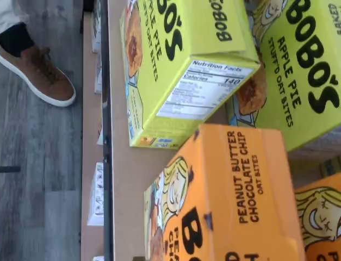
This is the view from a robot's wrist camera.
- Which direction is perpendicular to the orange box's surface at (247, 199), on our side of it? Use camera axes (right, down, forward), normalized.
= (0.22, -0.45, -0.87)
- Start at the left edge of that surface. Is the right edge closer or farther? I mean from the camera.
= Farther.
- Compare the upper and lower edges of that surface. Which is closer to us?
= Lower.
